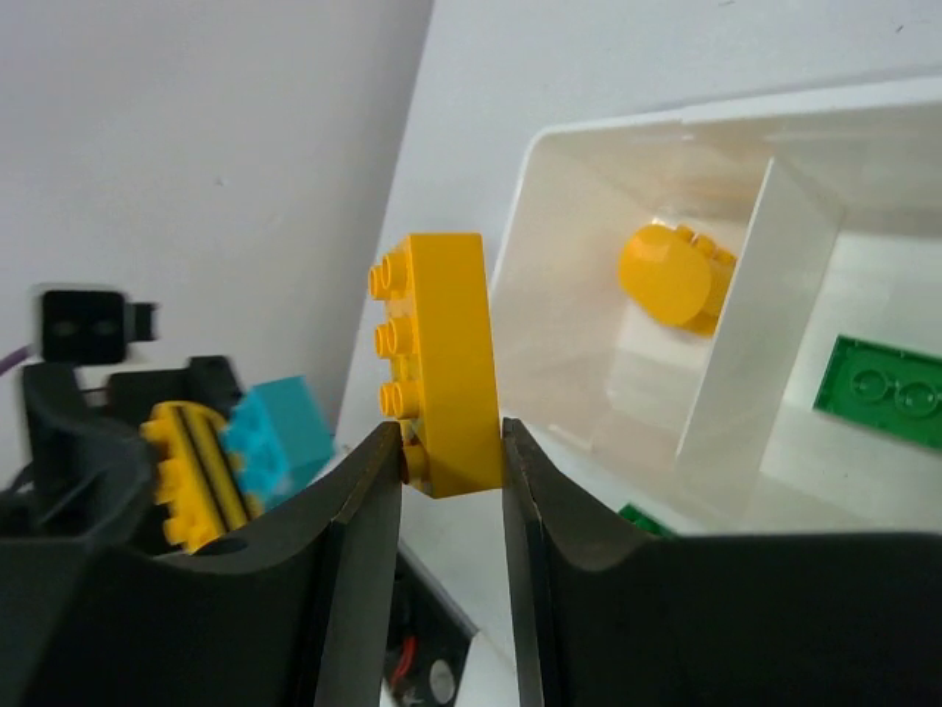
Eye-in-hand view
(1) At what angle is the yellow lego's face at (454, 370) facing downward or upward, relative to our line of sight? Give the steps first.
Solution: Normal (right, down, forward): [0.26, -0.05, -0.96]
Result: 2 degrees up
